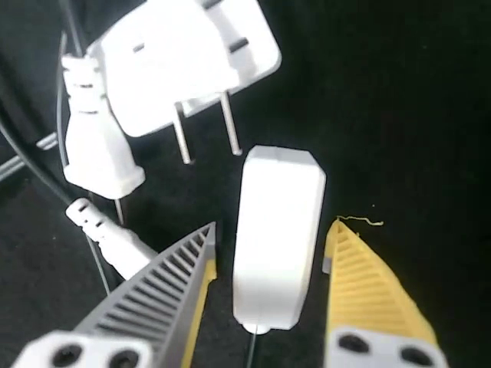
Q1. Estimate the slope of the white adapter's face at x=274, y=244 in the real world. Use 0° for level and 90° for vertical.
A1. 4°

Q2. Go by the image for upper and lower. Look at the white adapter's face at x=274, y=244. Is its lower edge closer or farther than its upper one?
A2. farther

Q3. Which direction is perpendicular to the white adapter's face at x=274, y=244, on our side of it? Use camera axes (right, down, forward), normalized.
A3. [-0.09, 0.24, -0.97]

